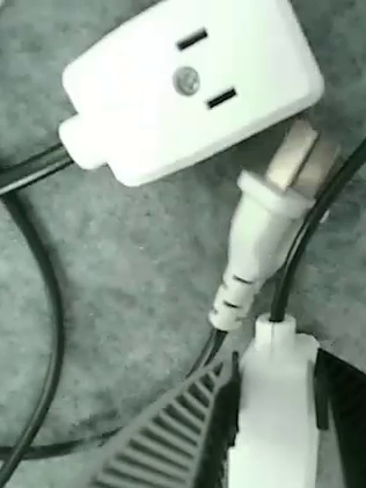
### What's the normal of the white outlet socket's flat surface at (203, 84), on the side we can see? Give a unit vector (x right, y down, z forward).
[-0.30, 0.30, -0.91]

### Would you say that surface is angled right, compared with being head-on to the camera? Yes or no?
no

